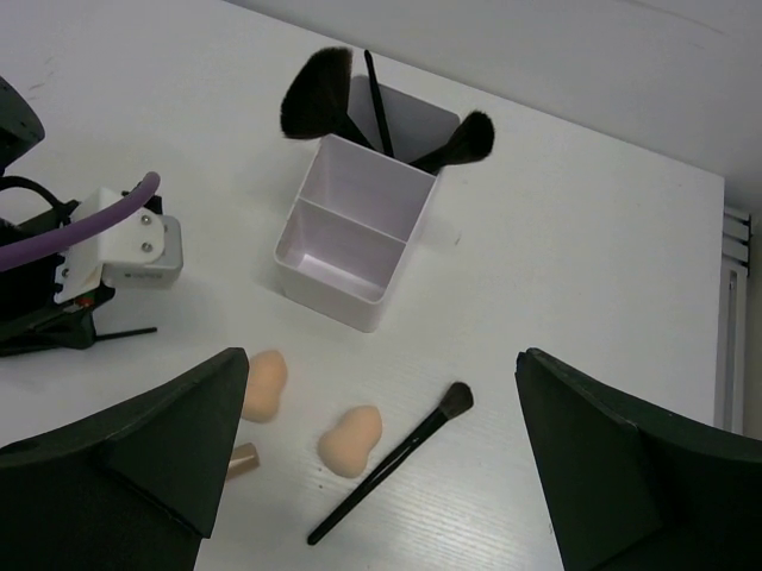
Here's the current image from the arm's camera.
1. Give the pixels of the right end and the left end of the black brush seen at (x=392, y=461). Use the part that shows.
(x=468, y=387) and (x=308, y=543)
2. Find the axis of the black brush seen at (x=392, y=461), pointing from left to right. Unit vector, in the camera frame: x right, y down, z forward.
(0.74, -0.59, 0.33)
